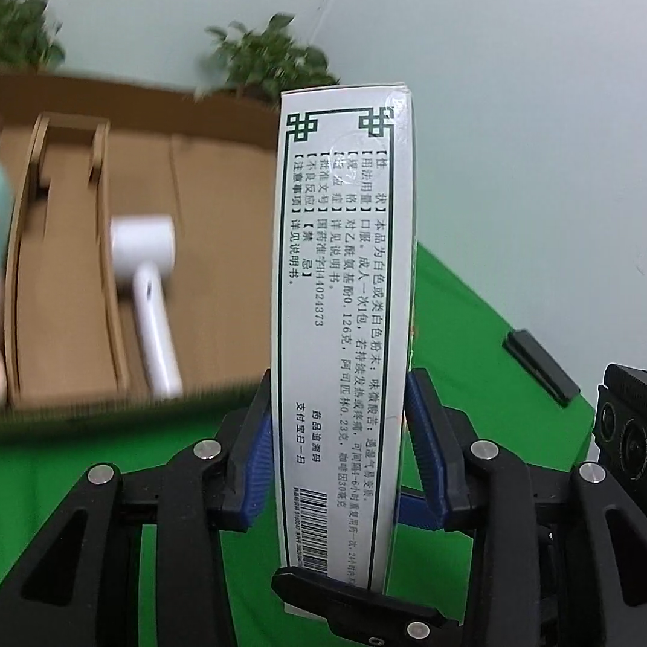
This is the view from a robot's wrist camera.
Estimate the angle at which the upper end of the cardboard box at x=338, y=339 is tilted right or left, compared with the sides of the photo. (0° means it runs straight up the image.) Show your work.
Ends: upper x=343, y=83; lower x=336, y=591
Result: 1° right
